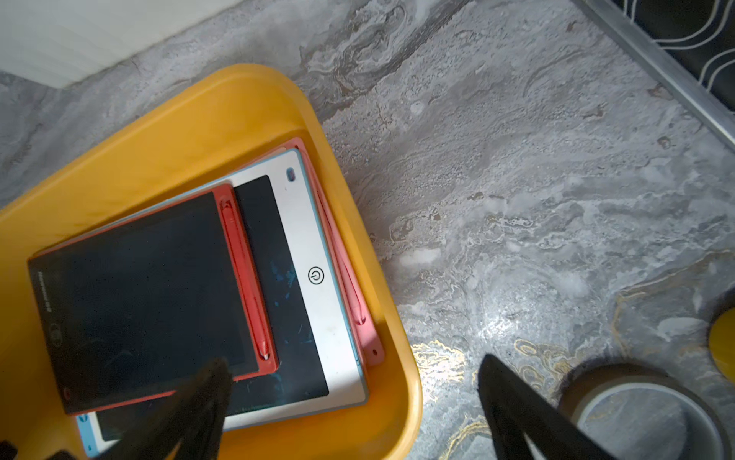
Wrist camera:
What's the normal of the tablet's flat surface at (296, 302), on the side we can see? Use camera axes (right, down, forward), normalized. (-0.17, 0.03, -0.99)
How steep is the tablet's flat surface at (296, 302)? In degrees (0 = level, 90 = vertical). 2 deg
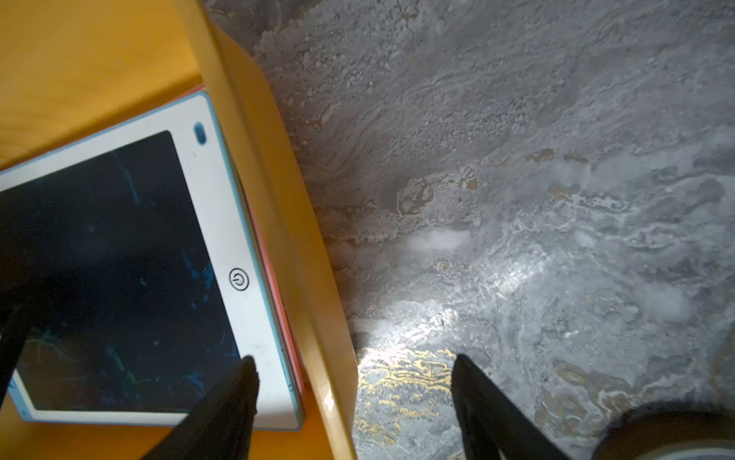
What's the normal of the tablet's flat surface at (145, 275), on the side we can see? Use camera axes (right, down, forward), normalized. (-0.20, 0.22, -0.95)
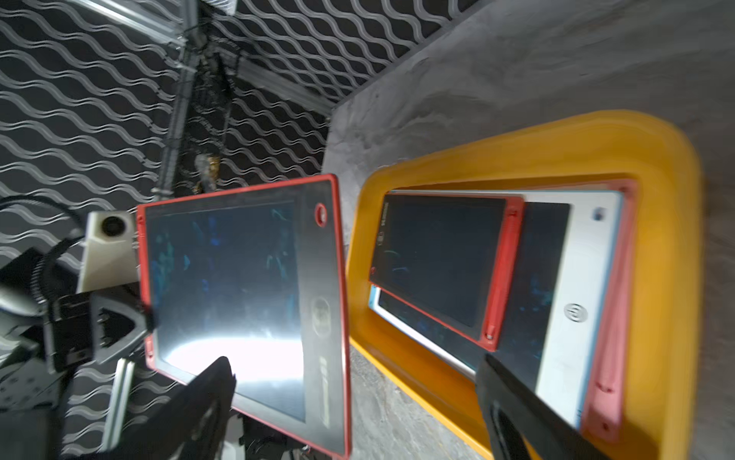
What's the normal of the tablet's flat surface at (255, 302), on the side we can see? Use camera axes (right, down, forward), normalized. (-0.46, 0.06, -0.89)
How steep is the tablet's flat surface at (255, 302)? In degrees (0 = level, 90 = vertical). 33 deg
